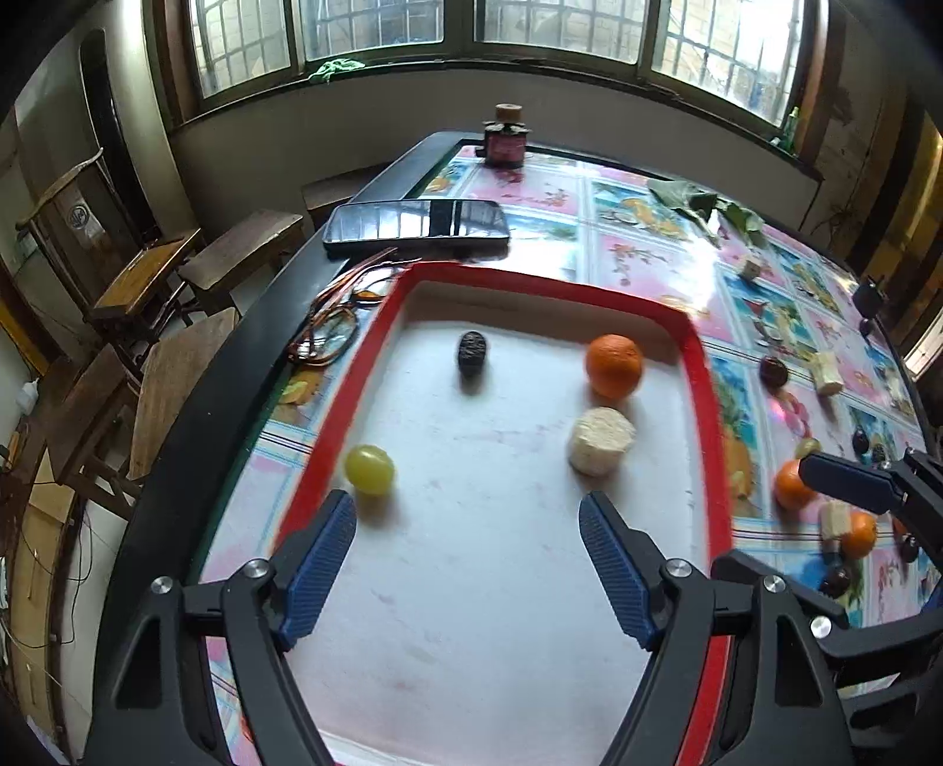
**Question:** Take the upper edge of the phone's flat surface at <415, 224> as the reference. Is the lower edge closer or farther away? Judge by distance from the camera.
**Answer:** closer

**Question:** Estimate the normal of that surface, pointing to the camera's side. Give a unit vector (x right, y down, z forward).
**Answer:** [0.09, -0.54, -0.84]

